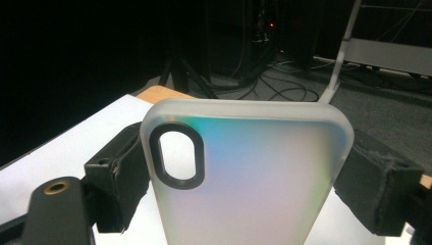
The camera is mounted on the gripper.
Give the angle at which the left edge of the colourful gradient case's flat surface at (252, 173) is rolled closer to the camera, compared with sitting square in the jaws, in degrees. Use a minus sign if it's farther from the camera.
-2
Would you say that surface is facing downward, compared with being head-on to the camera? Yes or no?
Yes.
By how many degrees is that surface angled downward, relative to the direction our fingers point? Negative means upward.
12
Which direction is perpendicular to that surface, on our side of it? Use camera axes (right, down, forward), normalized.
(-0.03, 0.50, -0.86)
